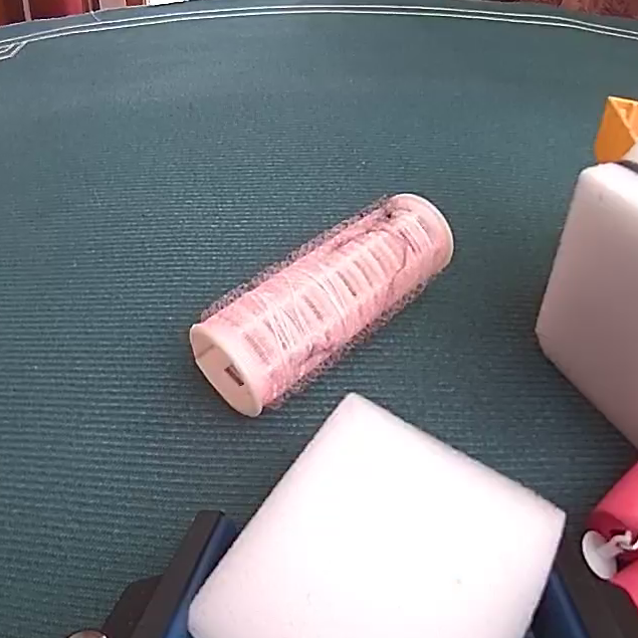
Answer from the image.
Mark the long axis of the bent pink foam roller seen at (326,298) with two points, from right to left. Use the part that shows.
(441,214) and (212,385)

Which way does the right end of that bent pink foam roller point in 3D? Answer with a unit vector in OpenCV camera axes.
x=0.72, y=-0.55, z=0.44

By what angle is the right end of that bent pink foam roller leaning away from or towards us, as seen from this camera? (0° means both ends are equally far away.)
away from us by 29°

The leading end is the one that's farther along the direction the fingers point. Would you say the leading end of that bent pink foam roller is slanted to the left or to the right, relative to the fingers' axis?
to the right

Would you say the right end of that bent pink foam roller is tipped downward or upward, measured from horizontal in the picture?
upward

